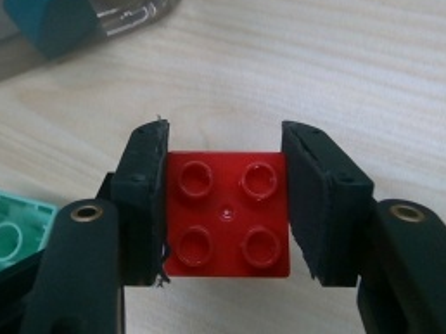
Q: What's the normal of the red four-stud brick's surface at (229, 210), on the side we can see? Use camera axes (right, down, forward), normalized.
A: x=0.08, y=-0.10, z=-0.99
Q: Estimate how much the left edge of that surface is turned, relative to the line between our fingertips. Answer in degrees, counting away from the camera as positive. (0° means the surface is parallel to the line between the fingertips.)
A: 0
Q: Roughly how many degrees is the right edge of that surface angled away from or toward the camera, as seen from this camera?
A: away by 6°
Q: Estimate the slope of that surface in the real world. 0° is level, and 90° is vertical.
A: 13°
